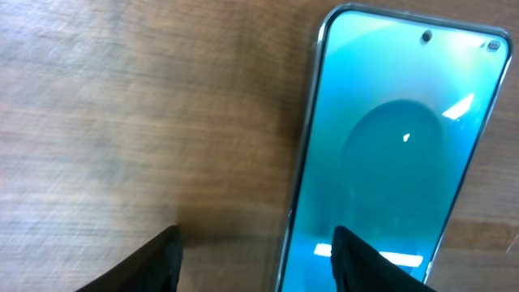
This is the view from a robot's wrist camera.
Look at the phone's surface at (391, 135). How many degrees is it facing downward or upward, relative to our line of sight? Downward by 19 degrees.
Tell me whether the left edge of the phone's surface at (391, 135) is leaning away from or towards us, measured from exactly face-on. Towards us.
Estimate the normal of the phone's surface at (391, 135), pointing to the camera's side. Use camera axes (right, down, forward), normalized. [0.12, 0.31, -0.94]
